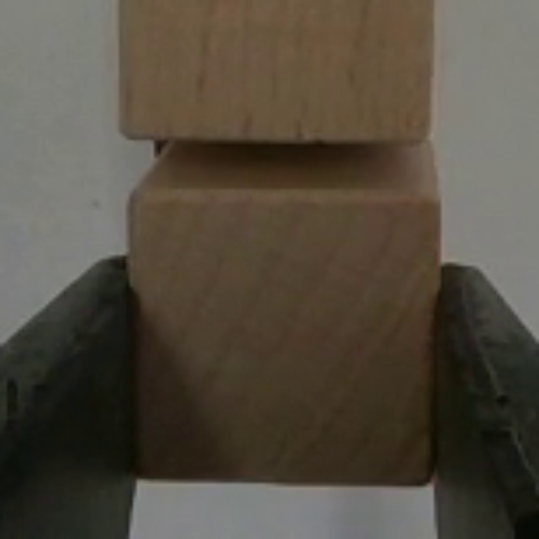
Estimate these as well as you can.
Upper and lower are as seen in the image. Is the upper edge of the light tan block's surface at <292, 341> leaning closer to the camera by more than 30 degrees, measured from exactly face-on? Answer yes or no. no
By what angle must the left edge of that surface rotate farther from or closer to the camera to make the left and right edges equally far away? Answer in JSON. {"turn": "closer", "degrees": 1}
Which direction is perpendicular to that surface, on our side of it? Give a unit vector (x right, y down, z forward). (-0.03, 0.29, -0.96)
